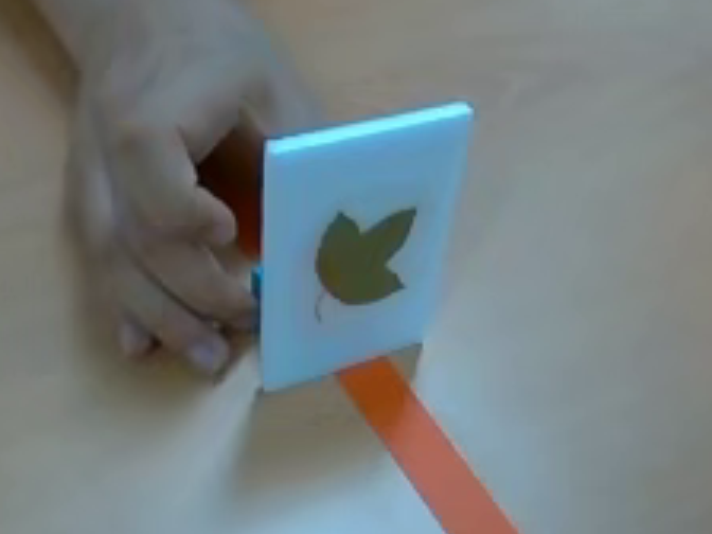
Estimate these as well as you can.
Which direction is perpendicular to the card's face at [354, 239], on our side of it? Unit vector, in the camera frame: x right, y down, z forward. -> (0.44, 0.66, -0.61)
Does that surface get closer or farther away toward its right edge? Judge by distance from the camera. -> farther away
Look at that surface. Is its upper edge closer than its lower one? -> yes
